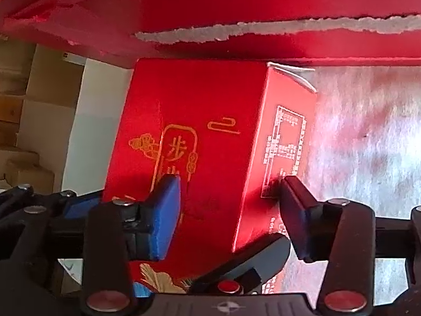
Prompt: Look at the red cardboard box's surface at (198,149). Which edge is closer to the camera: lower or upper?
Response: The lower edge.

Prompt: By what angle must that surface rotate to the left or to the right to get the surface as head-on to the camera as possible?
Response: Turn it to the right by 37°.

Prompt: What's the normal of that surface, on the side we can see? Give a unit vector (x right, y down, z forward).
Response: [-0.57, -0.12, -0.81]

